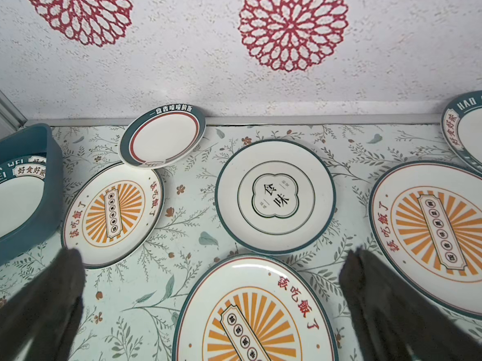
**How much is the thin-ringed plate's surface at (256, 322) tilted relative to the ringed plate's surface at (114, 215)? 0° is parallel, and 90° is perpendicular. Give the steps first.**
Normal (right, down, forward): (-0.16, -0.51, -0.85)
Other normal: (-0.15, -0.53, -0.83)
Result: 1°

